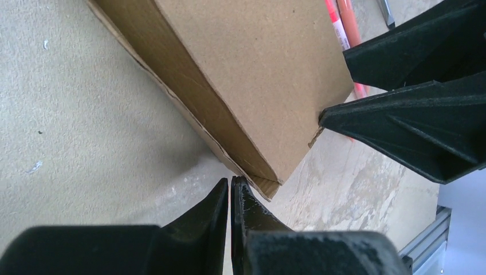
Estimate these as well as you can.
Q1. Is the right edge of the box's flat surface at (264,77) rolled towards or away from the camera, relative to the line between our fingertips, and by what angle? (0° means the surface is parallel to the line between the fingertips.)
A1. Away by 37°.

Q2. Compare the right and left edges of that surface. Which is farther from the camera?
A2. Right.

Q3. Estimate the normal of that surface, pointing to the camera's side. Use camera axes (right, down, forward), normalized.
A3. (0.61, 0.13, -0.78)

